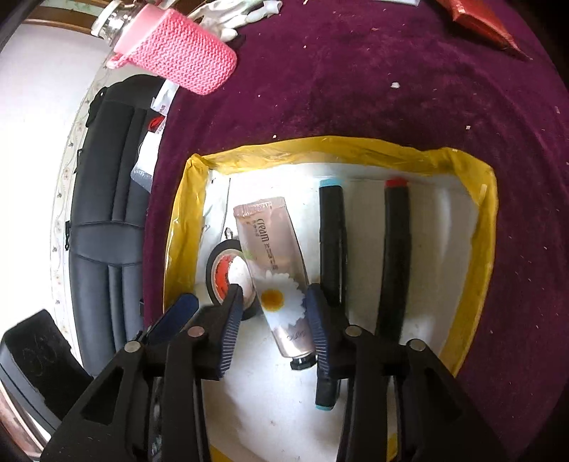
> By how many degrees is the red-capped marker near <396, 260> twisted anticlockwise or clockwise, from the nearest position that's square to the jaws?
2 degrees clockwise
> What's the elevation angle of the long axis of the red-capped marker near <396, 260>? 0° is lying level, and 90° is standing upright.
2 degrees
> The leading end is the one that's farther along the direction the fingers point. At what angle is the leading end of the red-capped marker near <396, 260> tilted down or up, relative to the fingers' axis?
73 degrees up
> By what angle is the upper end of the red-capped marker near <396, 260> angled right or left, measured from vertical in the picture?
3 degrees right
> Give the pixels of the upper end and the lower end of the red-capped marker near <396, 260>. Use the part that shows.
<395, 179> and <386, 341>
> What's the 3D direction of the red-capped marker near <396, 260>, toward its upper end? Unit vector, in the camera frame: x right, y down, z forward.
[0.03, -1.00, 0.06]
